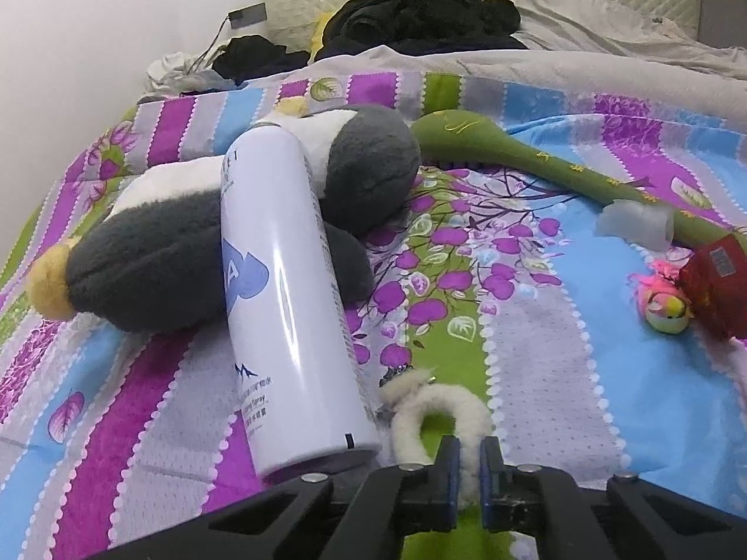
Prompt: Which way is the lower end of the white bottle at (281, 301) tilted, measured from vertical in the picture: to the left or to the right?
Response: right

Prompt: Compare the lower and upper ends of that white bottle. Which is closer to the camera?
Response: lower

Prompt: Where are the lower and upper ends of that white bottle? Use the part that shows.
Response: (323, 475) and (259, 125)

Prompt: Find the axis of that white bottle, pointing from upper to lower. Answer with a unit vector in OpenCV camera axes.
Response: (0.26, 0.81, -0.52)

